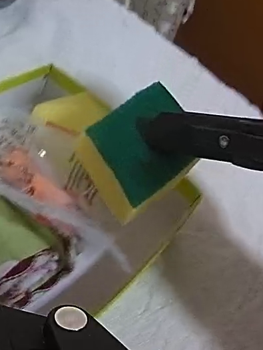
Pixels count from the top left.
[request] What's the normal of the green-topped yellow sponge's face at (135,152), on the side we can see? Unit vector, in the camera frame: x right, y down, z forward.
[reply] [0.24, -0.23, -0.94]
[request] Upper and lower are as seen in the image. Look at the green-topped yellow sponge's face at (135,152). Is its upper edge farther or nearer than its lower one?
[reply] Farther.
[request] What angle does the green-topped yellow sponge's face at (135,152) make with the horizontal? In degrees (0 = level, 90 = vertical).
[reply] 31°.
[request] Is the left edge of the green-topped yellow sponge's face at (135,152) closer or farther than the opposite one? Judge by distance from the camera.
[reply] Closer.
